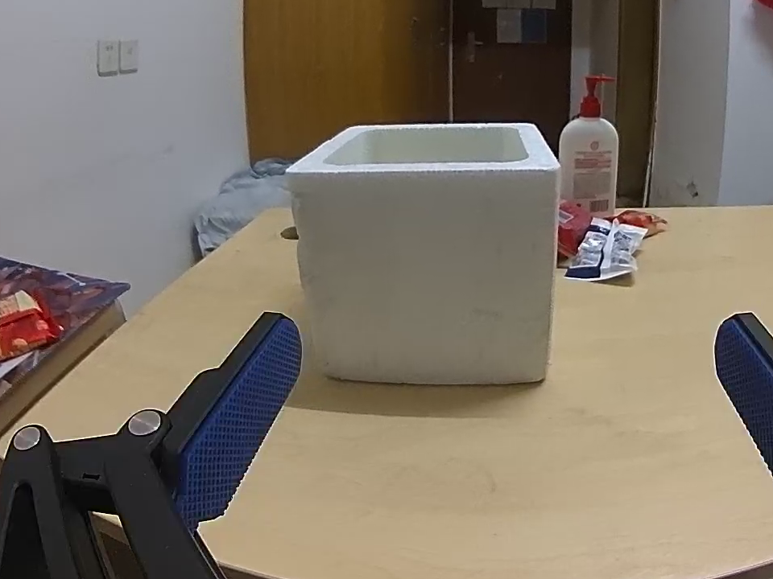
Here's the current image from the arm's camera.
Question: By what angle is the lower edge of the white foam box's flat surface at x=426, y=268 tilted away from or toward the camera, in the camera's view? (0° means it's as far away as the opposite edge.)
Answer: 26 degrees away from the camera

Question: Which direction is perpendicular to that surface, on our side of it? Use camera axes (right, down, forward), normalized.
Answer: [-0.18, 0.47, -0.87]

